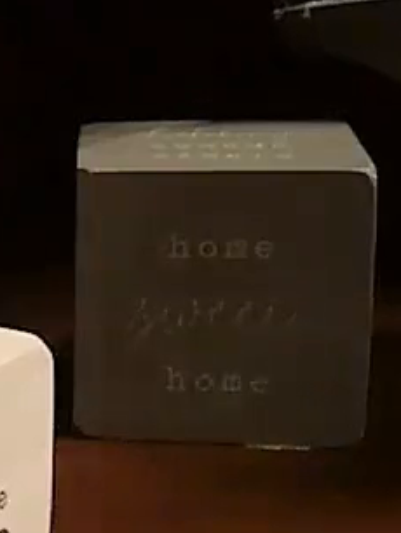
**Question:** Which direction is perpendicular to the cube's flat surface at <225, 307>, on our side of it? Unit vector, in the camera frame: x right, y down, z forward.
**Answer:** x=0.06, y=0.28, z=-0.96

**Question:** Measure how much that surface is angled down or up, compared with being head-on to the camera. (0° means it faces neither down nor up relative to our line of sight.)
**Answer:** Down by 17 degrees.

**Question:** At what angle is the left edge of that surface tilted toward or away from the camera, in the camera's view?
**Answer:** Toward by 4 degrees.

